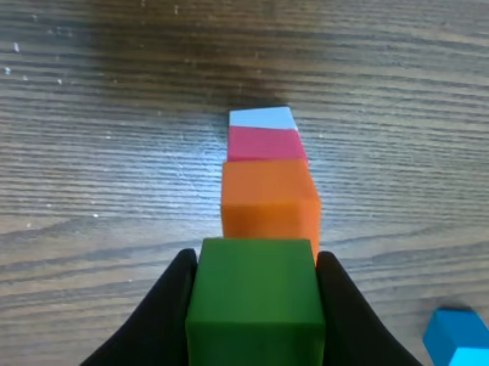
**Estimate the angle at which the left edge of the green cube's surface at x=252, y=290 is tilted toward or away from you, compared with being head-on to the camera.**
away from me by 1°

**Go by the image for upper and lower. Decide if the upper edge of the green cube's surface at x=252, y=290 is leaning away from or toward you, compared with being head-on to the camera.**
away from me

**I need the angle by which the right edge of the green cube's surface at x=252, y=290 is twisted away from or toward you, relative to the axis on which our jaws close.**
toward me by 2°

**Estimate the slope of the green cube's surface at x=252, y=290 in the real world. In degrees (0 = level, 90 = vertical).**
82°

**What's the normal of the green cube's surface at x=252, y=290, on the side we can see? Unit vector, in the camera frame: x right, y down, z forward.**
x=-0.03, y=-0.81, z=-0.58

